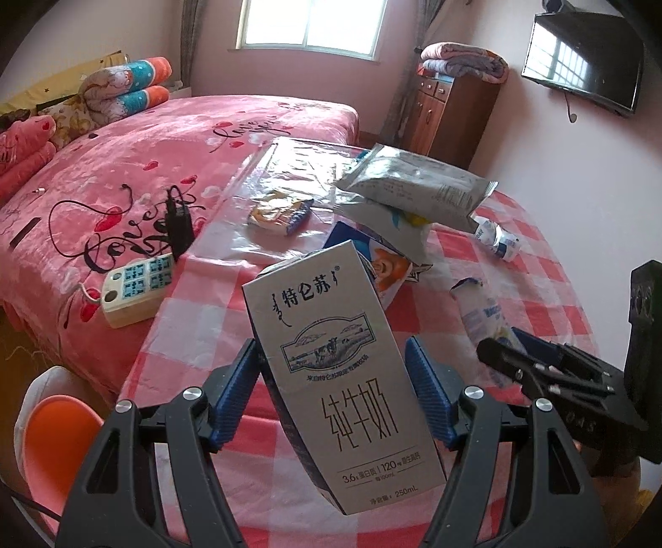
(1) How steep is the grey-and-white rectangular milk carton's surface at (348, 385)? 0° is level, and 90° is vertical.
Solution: 33 degrees.
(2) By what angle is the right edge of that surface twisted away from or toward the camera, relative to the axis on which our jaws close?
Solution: 3 degrees toward.
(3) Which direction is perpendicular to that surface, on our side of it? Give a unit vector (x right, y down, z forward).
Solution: [-0.05, -0.19, -0.98]
